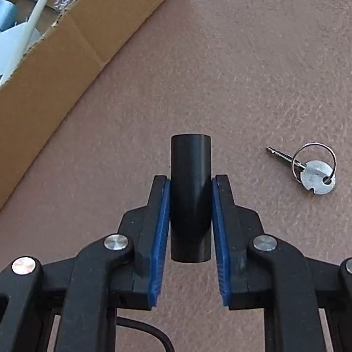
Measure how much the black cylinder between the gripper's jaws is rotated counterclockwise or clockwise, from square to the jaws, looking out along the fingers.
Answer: 0 degrees
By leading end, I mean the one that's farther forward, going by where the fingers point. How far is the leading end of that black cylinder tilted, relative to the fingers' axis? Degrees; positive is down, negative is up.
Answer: -65
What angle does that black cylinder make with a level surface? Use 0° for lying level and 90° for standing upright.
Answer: 14 degrees
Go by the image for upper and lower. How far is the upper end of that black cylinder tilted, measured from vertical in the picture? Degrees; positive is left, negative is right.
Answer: 0
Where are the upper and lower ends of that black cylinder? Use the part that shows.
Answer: <190, 133> and <190, 263>
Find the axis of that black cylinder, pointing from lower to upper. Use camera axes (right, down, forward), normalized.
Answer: x=0.00, y=-1.00, z=-0.05
